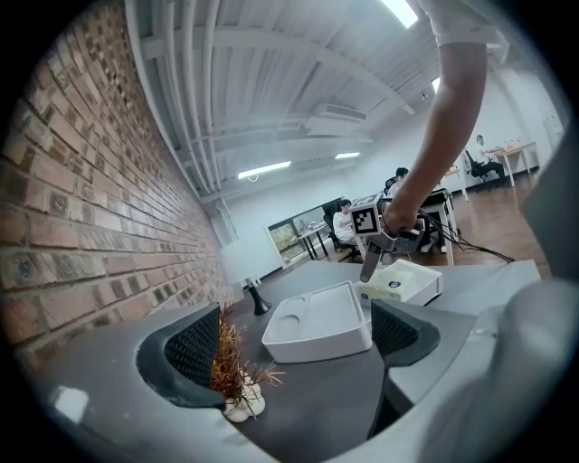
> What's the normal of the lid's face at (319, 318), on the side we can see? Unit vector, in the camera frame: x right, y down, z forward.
(-0.39, -0.92, -0.02)
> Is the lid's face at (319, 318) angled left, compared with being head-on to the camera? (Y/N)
Y
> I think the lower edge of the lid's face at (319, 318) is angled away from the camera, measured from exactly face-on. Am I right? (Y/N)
N
